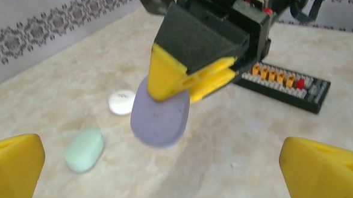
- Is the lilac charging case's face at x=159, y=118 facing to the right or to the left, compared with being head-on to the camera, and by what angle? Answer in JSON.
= {"direction": "left", "degrees": 16}
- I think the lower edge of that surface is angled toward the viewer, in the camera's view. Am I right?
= yes
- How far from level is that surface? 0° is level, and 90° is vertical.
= 35°
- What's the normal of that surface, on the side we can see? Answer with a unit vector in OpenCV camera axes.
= (-0.20, -0.24, -0.95)
